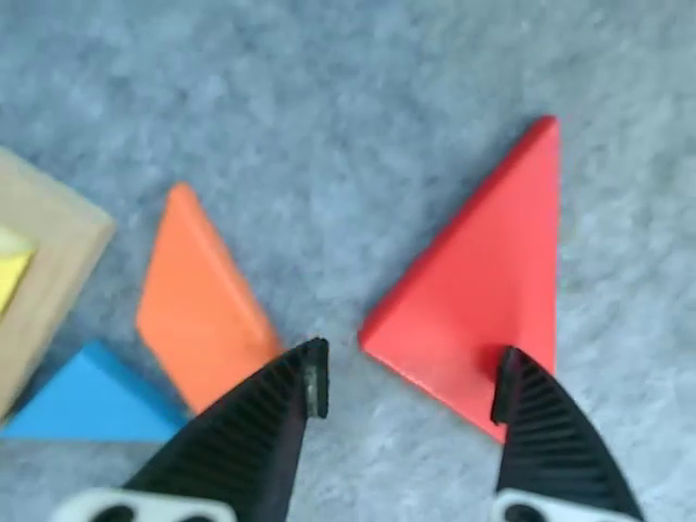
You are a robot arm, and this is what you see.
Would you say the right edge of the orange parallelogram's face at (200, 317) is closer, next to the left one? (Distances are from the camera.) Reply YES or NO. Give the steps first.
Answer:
Normal (right, down, forward): x=-0.08, y=0.29, z=-0.95
Result: YES
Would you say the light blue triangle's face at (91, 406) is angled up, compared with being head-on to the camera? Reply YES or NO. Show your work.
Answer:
Normal (right, down, forward): x=0.04, y=0.31, z=-0.95
Result: NO
